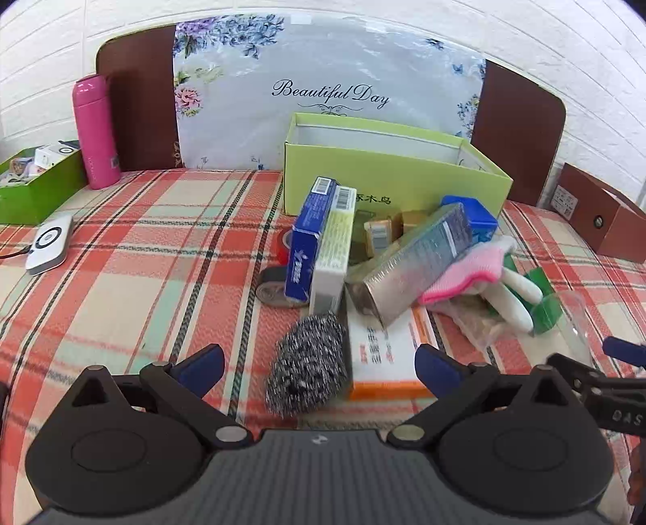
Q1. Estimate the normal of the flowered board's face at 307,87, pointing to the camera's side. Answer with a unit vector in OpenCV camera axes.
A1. x=0.03, y=0.62, z=-0.78

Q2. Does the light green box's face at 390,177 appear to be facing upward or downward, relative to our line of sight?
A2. down

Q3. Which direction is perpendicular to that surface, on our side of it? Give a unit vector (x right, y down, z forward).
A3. x=0.02, y=0.68, z=-0.74

